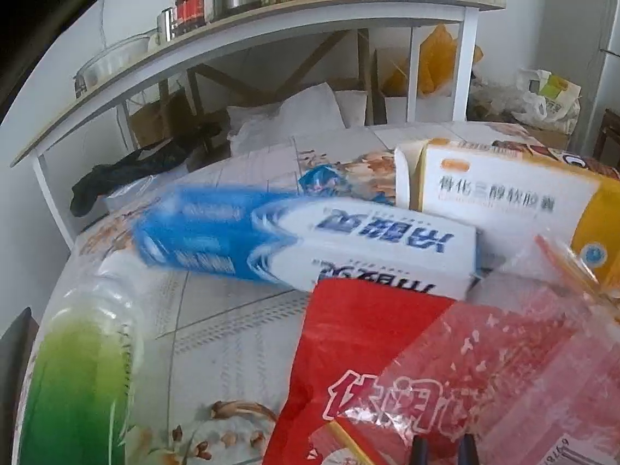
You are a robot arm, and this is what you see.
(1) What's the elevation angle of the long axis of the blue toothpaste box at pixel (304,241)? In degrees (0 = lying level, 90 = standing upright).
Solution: 1 deg
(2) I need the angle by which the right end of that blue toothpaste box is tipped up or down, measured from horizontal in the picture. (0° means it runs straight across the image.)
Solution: Down by 1 deg
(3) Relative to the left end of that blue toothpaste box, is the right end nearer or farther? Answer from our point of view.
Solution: Nearer
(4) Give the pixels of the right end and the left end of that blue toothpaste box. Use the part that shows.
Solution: (478,256) and (132,250)
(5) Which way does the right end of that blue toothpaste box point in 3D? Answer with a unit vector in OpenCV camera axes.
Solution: [0.91, 0.04, -0.41]
